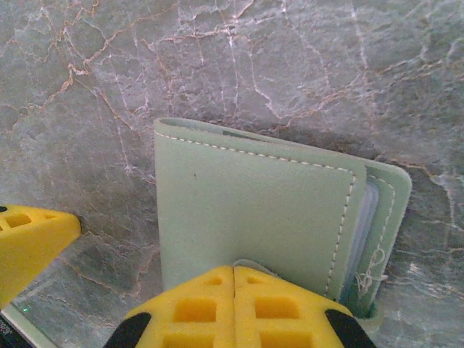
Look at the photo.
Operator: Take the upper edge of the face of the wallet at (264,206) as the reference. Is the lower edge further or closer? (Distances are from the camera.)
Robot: Further.
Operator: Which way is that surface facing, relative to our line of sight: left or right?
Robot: Left.
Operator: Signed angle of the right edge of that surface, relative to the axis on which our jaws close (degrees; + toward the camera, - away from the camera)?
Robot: 28
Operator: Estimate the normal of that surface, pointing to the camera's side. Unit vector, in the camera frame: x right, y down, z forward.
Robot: (-0.48, 0.27, -0.84)
